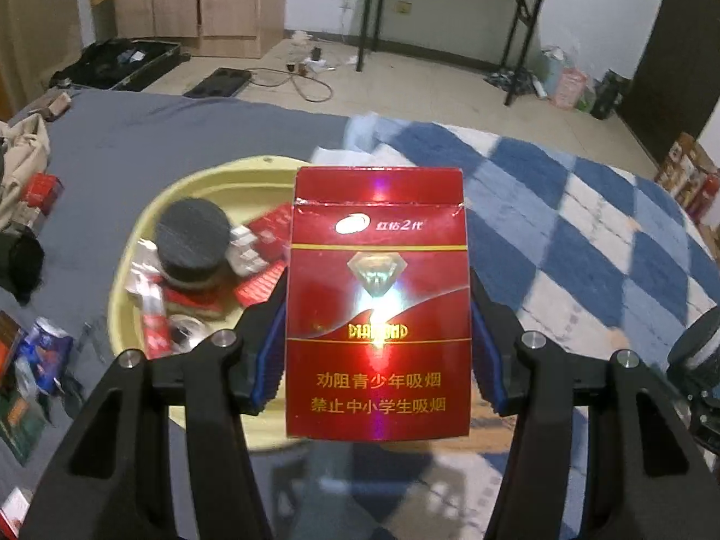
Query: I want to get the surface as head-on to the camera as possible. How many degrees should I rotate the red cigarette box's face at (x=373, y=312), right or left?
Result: turn it left by 2°
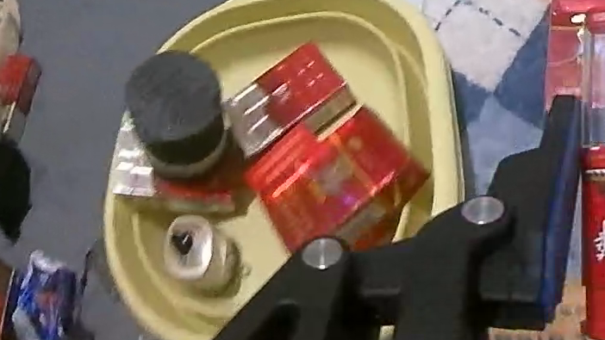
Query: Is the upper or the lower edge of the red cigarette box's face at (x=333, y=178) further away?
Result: upper
